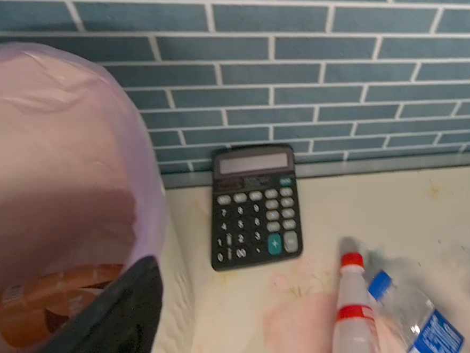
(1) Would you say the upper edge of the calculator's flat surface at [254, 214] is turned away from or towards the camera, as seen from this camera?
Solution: Away
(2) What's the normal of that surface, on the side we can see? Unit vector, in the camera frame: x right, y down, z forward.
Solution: x=-0.08, y=-0.33, z=-0.94
